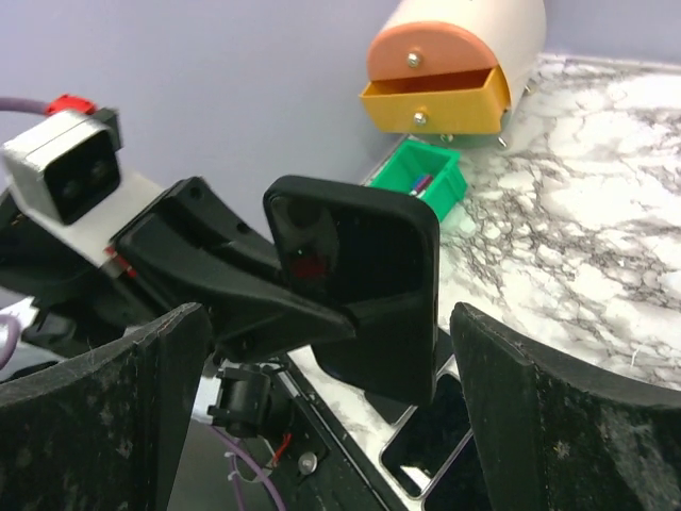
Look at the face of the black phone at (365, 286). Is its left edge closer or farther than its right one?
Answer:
farther
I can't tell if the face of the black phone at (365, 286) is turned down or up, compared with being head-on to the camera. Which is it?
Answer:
down
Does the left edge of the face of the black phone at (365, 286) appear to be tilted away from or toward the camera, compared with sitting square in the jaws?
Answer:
away
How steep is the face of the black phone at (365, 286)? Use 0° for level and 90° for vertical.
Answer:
70 deg
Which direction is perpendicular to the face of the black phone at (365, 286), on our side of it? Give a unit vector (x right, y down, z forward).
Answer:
[-0.39, 0.64, -0.66]
